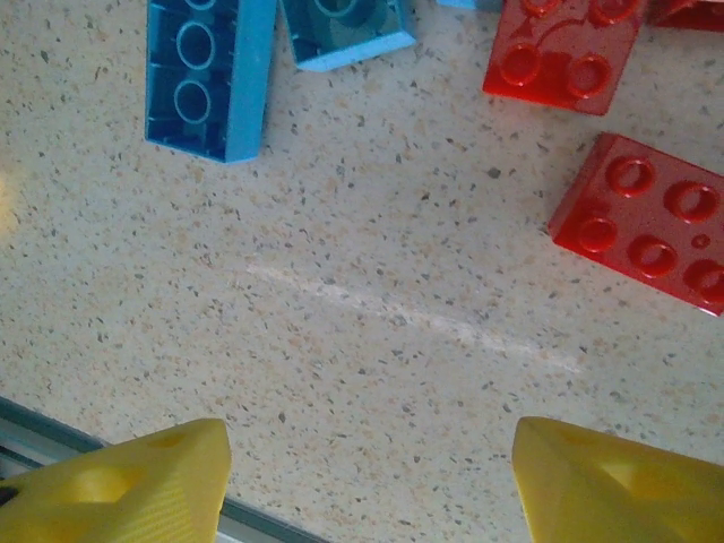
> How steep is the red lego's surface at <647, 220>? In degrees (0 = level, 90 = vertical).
4°
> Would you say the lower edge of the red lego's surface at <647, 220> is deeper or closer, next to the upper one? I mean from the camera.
deeper
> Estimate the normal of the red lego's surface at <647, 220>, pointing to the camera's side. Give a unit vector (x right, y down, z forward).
x=-0.28, y=0.27, z=-0.92
